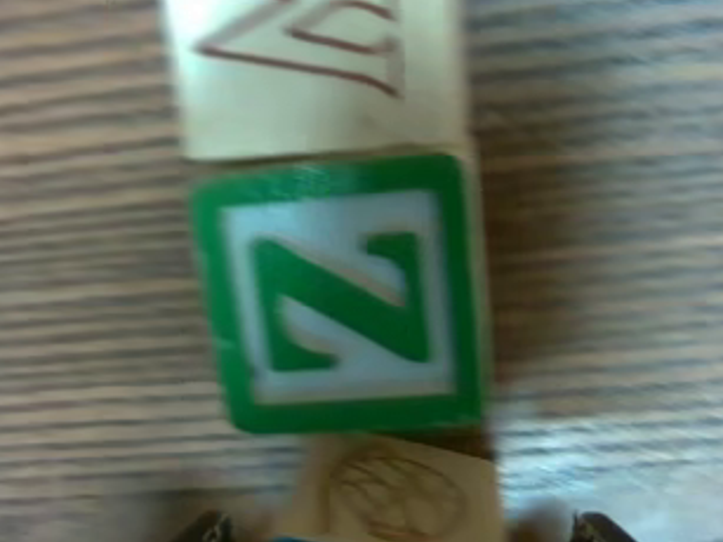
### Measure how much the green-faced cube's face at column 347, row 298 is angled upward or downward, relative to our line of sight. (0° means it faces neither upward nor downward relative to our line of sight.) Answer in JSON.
{"direction": "down", "degrees": 18}

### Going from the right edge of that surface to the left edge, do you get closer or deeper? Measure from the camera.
deeper

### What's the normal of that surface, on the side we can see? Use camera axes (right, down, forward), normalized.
x=-0.13, y=0.28, z=-0.95

